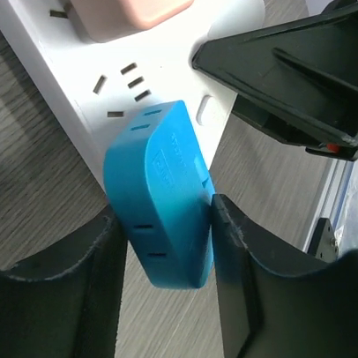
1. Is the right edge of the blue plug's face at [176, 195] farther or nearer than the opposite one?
Farther
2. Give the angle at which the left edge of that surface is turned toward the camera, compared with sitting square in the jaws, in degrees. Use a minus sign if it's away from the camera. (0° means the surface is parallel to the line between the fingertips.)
61
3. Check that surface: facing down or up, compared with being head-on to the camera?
Up
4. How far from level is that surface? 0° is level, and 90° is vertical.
14°
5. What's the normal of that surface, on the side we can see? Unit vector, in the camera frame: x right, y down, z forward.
[0.88, -0.12, -0.47]
